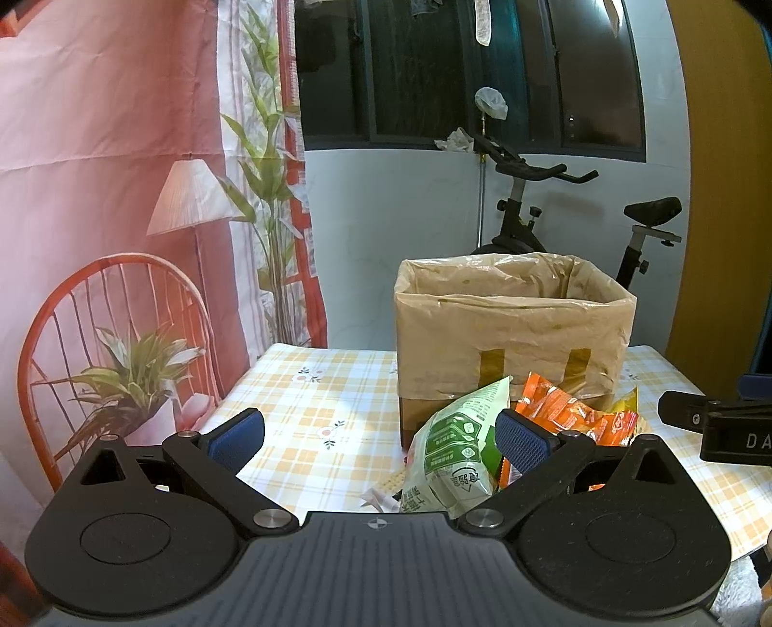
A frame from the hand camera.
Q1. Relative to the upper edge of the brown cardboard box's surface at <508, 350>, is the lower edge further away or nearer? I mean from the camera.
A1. further away

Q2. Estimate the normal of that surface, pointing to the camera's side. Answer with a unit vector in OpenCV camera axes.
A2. x=-0.16, y=0.39, z=-0.91

